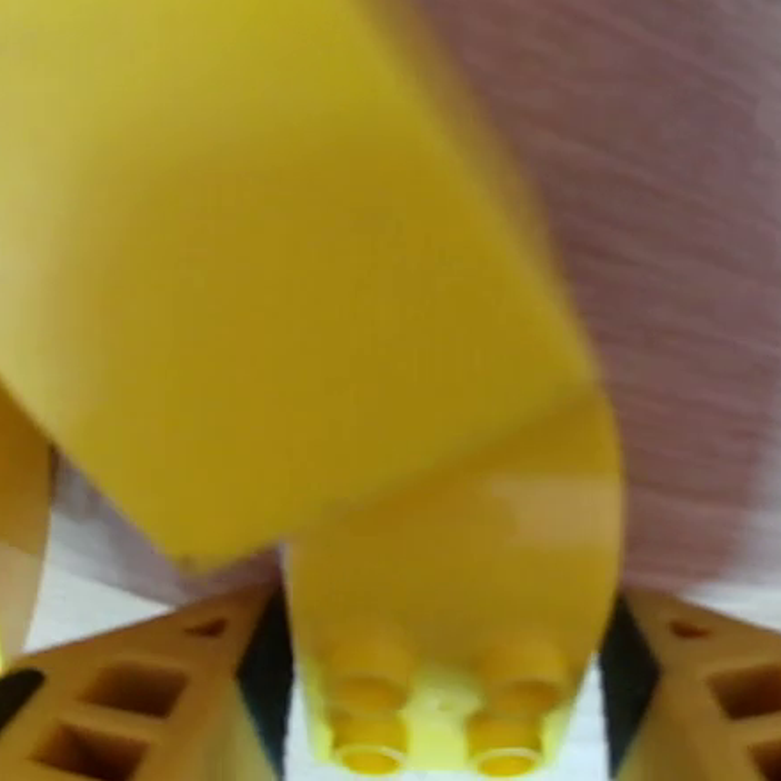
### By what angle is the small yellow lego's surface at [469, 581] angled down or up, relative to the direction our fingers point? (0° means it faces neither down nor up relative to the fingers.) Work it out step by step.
Normal (right, down, forward): x=-0.04, y=0.44, z=-0.90
Fingers: x=0.05, y=-0.61, z=0.79
Result: 11 degrees up.

